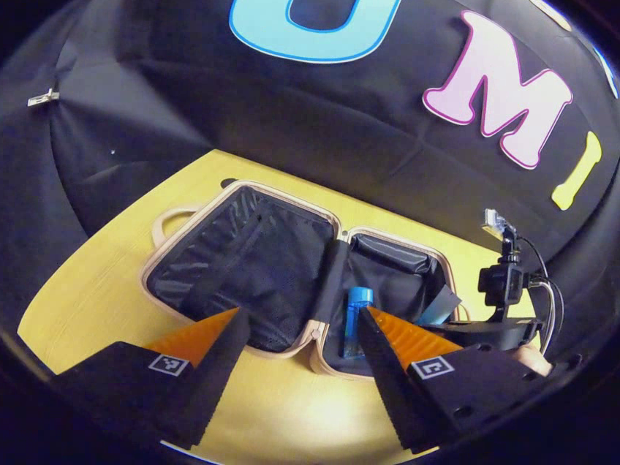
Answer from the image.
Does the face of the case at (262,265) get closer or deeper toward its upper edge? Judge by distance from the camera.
deeper
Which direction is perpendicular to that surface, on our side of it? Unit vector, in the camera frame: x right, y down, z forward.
[0.27, -0.63, -0.73]
